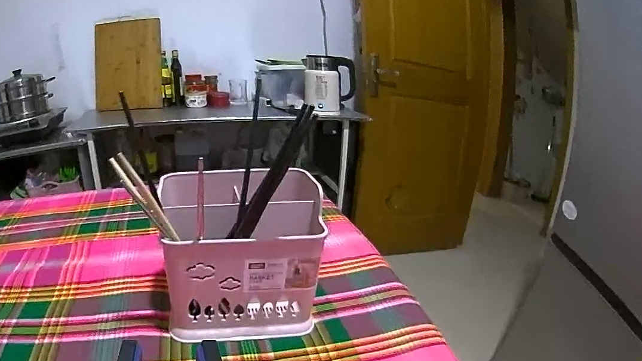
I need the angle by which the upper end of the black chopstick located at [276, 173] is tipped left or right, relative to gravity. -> Right by 26 deg.
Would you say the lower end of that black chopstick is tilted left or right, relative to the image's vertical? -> Left.
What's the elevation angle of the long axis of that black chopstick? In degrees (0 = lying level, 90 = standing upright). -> 64 deg.
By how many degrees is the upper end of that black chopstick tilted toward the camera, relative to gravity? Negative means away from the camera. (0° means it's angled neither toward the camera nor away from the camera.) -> 3
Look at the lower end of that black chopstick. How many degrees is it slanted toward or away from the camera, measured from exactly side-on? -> Away by 21 deg.
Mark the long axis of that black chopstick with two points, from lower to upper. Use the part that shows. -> [238, 240] and [313, 106]
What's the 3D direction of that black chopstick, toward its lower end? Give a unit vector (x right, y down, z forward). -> x=-0.52, y=0.80, z=0.29
